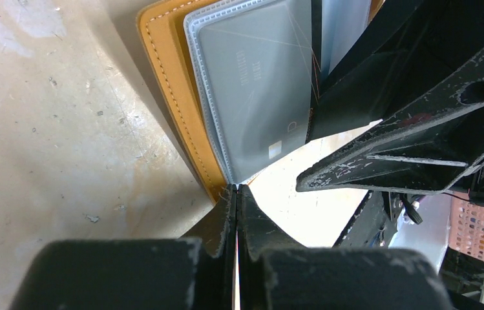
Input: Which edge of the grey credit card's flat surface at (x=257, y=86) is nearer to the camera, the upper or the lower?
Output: Upper.
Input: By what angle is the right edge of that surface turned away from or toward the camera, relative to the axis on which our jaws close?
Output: Away by 30°.
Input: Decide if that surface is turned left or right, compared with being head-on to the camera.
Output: Right.
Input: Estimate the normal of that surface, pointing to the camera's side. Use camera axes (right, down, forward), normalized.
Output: (0.51, 0.51, -0.69)
